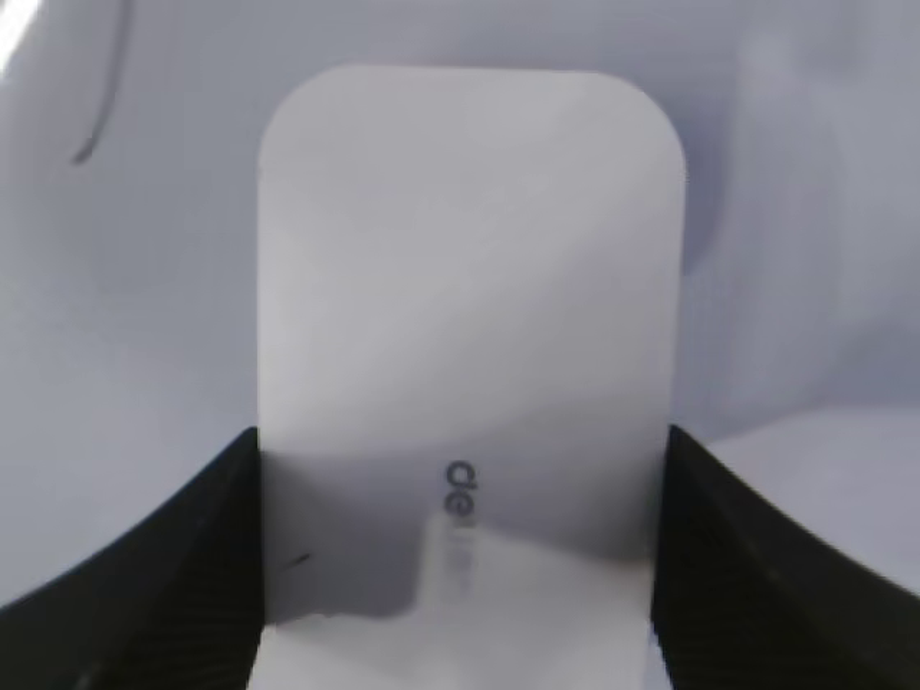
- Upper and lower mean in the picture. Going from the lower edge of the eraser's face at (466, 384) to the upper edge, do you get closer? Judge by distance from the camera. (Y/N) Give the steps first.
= Normal (right, down, forward): x=-0.01, y=0.22, z=-0.97
Result: Y
